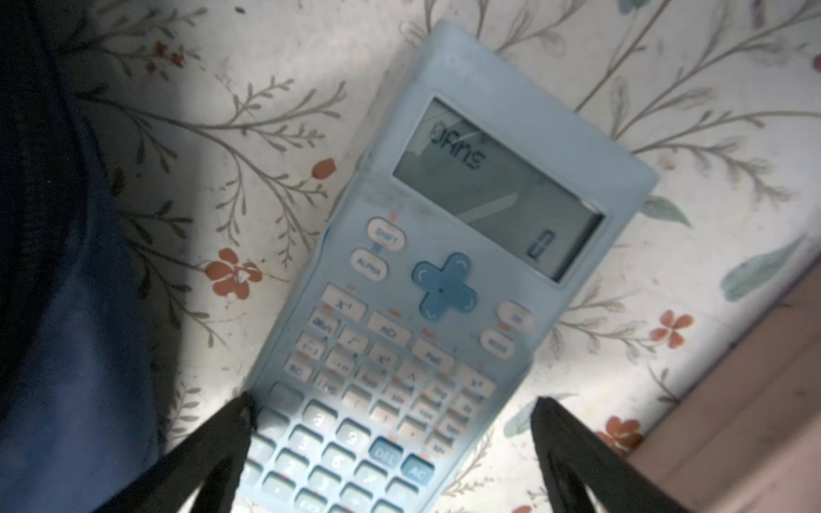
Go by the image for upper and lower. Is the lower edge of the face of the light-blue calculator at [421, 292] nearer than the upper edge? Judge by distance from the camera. No
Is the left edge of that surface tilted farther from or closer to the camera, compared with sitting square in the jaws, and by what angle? Farther from the camera by 1 degree
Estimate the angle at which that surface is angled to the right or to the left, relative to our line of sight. To the right by 5 degrees
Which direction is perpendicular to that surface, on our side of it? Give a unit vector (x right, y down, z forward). x=0.05, y=0.22, z=-0.97
